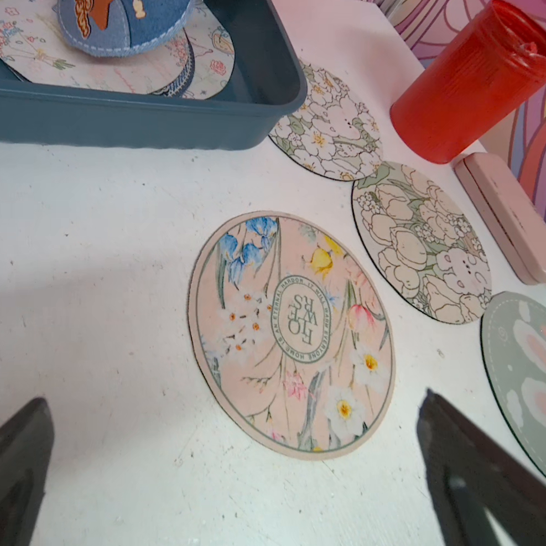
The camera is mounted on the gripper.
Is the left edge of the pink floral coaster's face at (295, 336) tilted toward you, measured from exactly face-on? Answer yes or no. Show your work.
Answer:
Normal (right, down, forward): [0.46, -0.40, -0.79]
Result: yes
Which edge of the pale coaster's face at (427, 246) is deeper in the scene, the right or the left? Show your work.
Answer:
Normal (right, down, forward): [0.46, -0.39, -0.80]
Result: right
